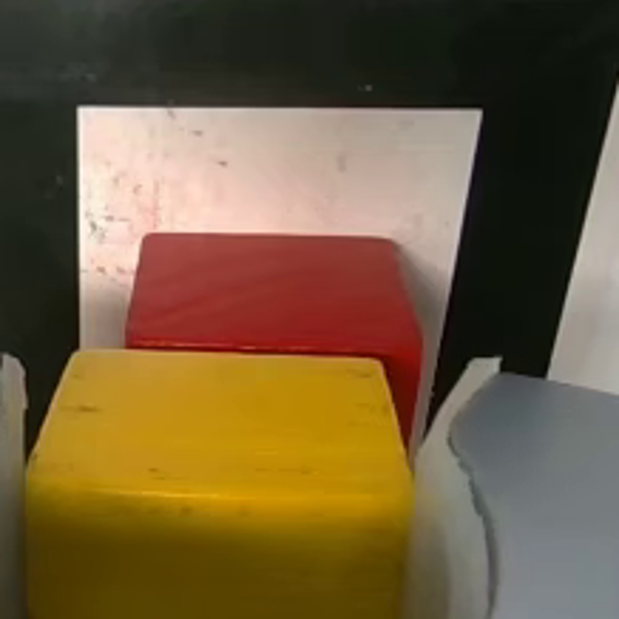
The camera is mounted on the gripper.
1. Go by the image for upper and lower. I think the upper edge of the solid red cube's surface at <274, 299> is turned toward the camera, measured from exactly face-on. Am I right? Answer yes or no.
No.
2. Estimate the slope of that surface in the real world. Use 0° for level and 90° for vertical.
89°.
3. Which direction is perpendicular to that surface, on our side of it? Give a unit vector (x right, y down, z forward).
[0.08, -0.91, -0.40]
